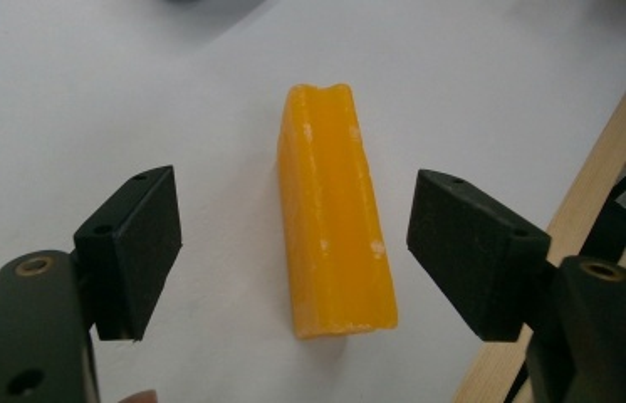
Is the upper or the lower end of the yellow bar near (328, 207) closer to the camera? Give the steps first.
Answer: Ends: upper (314, 82); lower (343, 335)
Axis, lower to upper (right, down, forward): x=-0.09, y=-0.94, z=0.33
Result: the lower end
